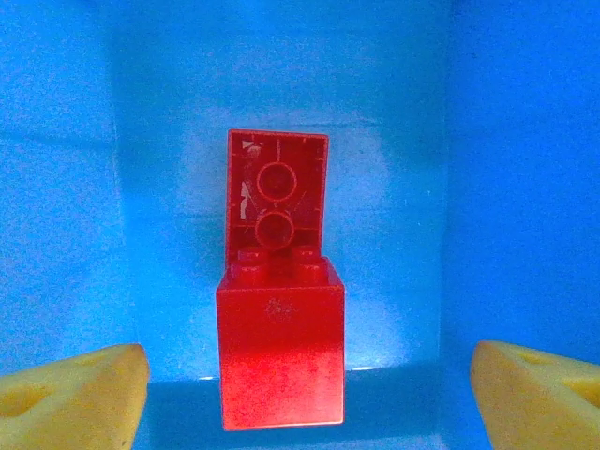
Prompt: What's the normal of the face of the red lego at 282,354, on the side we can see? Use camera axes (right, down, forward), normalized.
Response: [0.07, 0.14, -0.99]

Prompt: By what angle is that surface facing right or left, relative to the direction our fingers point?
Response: right by 6 degrees

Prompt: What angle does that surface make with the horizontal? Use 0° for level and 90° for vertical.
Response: 2 degrees

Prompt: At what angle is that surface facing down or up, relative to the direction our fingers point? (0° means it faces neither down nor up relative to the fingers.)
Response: up by 17 degrees

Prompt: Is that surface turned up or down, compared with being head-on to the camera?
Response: down

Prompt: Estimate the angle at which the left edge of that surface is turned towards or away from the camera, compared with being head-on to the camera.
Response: towards the camera by 2 degrees

